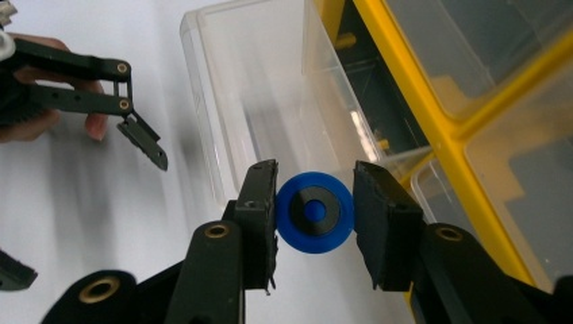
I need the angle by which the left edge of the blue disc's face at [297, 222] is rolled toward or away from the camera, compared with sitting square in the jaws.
0°

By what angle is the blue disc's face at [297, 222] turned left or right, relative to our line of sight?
2° right

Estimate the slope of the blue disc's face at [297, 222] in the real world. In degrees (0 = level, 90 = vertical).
7°

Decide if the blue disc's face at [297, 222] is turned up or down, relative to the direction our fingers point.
up

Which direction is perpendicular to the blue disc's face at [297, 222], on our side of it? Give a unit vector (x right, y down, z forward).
(0.00, -0.27, -0.96)

